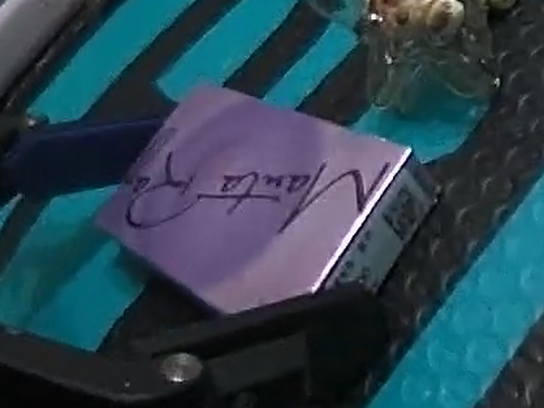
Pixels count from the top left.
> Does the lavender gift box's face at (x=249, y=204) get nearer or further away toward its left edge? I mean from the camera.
Further away
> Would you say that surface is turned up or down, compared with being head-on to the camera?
Up
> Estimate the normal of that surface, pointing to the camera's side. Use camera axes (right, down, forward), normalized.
(-0.55, -0.56, -0.62)
